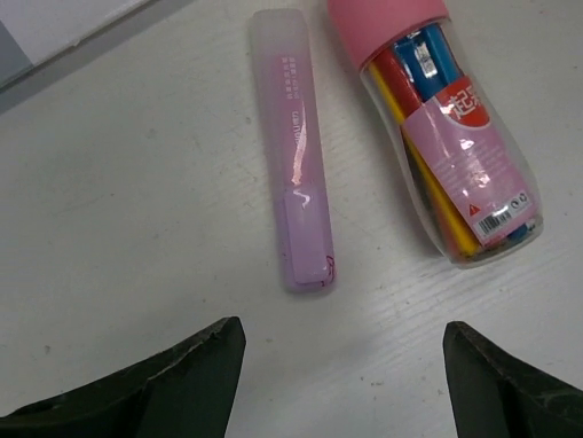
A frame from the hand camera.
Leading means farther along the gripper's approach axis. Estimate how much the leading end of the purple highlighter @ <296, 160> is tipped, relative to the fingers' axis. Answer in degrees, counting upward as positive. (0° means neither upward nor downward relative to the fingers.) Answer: 41
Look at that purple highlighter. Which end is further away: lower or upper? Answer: Upper
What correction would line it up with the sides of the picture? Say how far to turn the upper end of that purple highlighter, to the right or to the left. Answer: Turn it 8° right
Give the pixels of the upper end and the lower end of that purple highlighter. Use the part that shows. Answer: <275, 9> and <313, 290>
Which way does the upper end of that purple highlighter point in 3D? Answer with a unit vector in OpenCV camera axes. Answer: x=-0.13, y=-0.98, z=0.13
